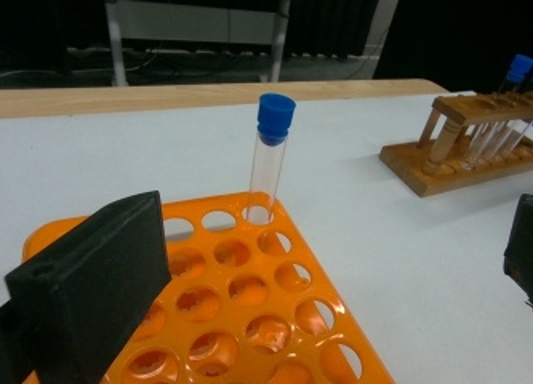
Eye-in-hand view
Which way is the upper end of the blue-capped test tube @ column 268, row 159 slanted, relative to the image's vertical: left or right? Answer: Right.
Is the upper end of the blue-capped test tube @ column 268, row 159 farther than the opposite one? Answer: No.
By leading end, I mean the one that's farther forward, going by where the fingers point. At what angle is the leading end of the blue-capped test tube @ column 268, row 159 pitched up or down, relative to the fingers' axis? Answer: 68 degrees down.
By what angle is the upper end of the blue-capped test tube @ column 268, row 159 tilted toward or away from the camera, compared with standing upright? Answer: 0 degrees.
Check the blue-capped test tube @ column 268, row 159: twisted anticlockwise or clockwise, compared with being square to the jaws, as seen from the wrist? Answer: Clockwise.
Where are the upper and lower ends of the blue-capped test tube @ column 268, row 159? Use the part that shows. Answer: column 280, row 94 and column 256, row 223
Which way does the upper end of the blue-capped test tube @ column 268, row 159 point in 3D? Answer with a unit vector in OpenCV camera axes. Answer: [0.14, -0.76, -0.64]
